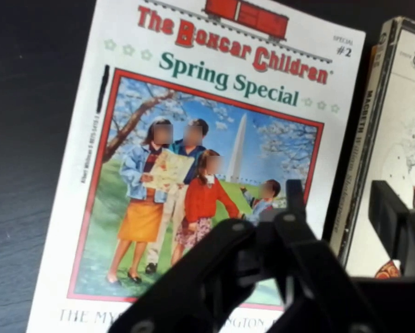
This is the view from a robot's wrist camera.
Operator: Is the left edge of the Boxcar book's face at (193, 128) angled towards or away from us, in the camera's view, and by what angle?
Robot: 2 degrees towards
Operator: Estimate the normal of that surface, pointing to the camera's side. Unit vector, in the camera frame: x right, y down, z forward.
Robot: x=0.07, y=0.02, z=-1.00
